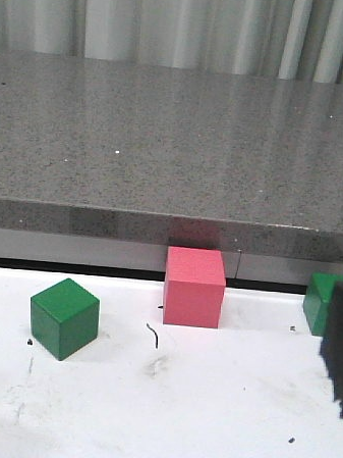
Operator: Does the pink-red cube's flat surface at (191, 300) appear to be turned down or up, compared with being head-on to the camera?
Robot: down
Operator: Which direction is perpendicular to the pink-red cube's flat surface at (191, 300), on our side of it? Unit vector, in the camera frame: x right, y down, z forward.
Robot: x=-0.01, y=0.56, z=-0.83
